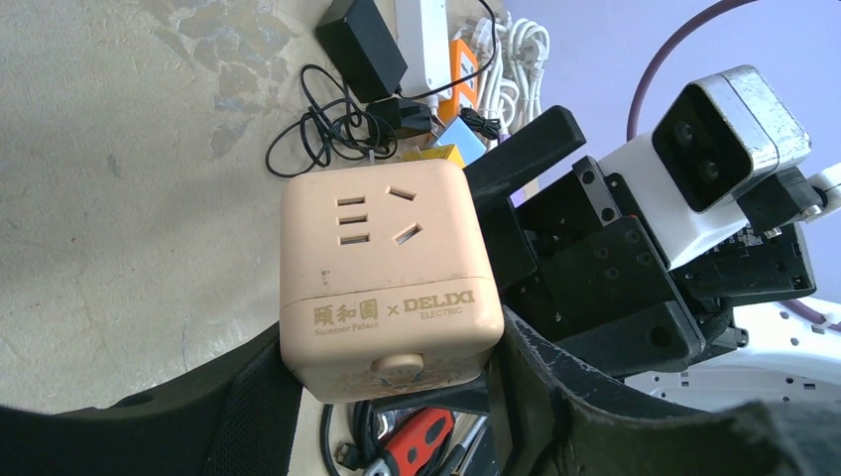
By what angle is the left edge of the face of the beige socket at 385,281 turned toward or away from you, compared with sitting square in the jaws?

Toward by 2°.

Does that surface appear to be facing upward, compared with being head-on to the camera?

Yes.

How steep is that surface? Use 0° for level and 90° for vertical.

56°.

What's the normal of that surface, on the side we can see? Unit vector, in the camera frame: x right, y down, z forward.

(0.03, -0.49, -0.87)

